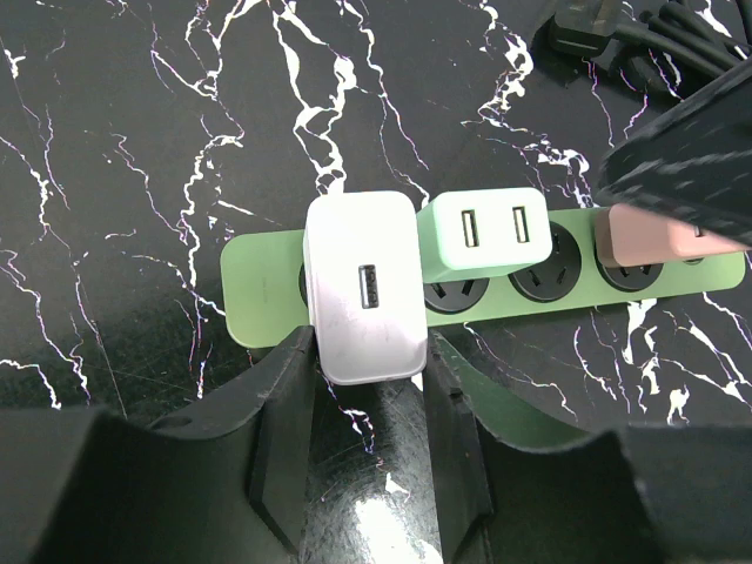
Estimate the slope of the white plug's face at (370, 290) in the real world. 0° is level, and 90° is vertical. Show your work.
Normal (right, down, forward): x=0.16, y=-0.06, z=-0.99
Up: x=0.16, y=-0.24, z=-0.96
Result: 11 degrees
